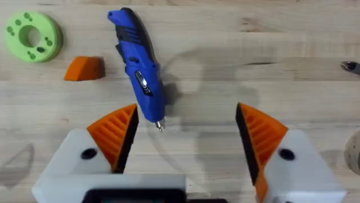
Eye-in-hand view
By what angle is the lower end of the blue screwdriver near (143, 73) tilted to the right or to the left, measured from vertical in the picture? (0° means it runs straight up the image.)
Right by 18 degrees.
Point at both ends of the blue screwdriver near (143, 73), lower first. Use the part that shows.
(162, 131) and (122, 8)
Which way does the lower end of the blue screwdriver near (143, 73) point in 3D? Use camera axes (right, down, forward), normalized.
(0.30, 0.95, 0.09)
